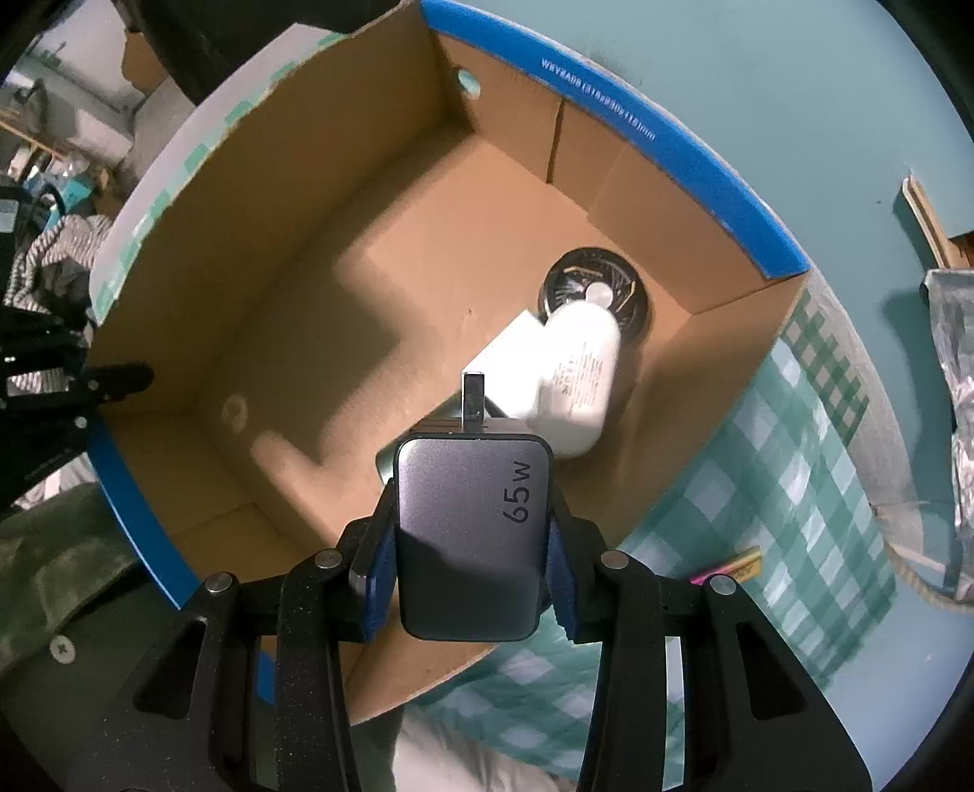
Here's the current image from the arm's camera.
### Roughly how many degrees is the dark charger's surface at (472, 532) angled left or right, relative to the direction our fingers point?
2 degrees left

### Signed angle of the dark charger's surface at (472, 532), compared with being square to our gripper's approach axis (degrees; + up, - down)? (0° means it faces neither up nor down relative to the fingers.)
19

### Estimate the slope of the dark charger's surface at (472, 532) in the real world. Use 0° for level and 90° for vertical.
5 degrees

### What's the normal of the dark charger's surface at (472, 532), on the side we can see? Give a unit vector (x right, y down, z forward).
(0.02, -0.07, -1.00)

